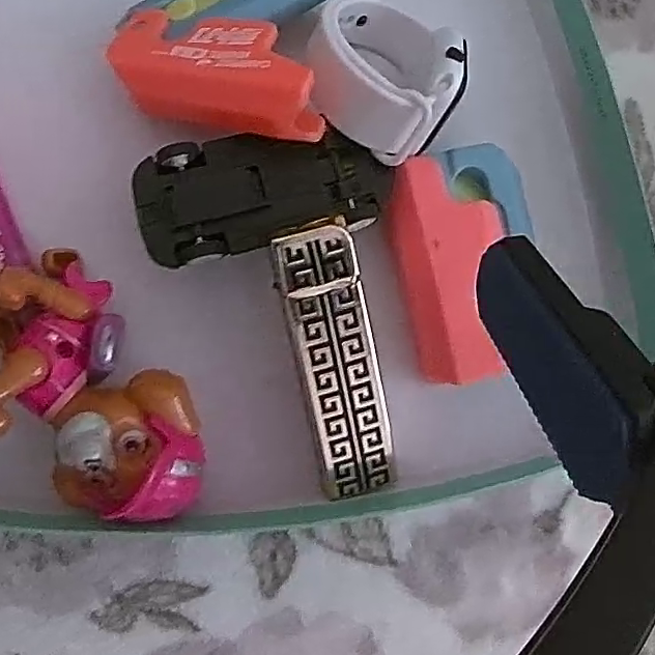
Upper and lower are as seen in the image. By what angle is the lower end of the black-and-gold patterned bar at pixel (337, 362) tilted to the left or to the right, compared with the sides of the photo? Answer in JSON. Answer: {"direction": "right", "degrees": 13}
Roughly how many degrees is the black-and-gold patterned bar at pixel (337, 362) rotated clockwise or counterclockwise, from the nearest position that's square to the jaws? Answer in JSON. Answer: {"direction": "CCW", "degrees": 15}
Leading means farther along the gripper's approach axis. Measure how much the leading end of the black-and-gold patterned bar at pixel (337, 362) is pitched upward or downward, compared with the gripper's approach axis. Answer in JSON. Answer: {"direction": "up", "degrees": 65}
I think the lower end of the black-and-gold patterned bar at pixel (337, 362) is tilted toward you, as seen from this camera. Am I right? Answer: no
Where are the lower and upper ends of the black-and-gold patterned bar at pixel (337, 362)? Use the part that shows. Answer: (365, 494) and (306, 229)
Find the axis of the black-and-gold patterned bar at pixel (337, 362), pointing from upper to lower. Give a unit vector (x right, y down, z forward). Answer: [0.22, 0.93, 0.29]
